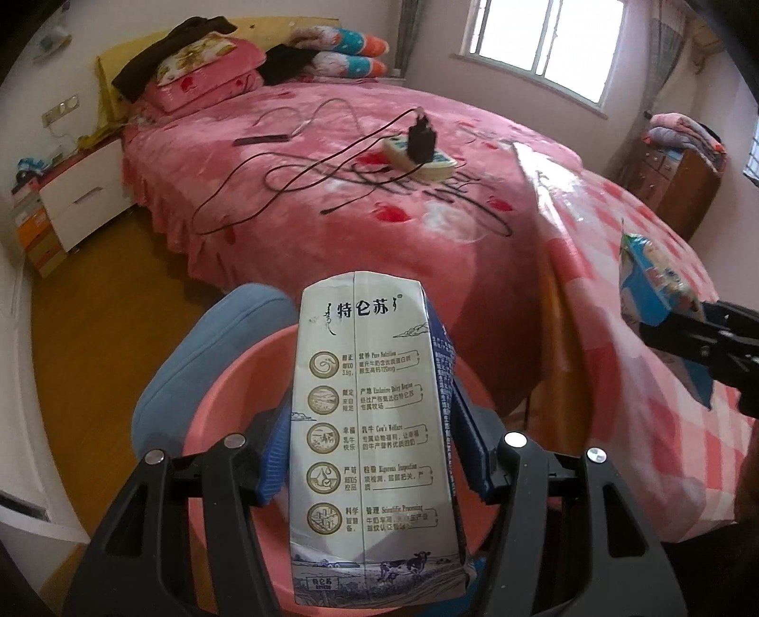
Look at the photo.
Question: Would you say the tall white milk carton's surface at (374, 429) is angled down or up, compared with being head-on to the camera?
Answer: up

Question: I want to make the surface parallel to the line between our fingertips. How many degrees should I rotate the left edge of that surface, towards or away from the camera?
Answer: turn it towards the camera by 7°

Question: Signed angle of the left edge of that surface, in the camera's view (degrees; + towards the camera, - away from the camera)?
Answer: -6

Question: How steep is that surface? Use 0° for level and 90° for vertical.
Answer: 12°

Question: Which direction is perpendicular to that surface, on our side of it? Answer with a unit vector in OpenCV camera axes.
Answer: x=-0.10, y=-0.60, z=-0.79

